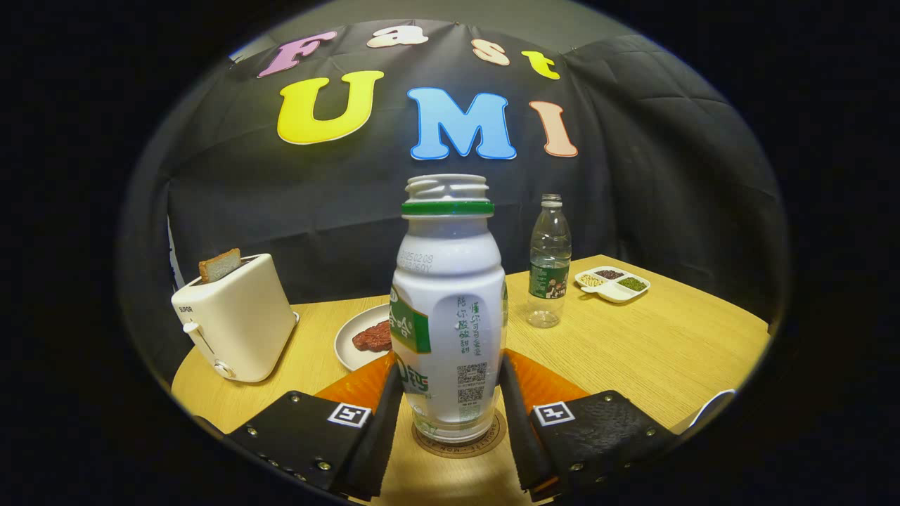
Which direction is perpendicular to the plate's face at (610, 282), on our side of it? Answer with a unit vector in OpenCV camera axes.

[-0.10, -0.96, -0.26]

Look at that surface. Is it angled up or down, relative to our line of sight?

Up

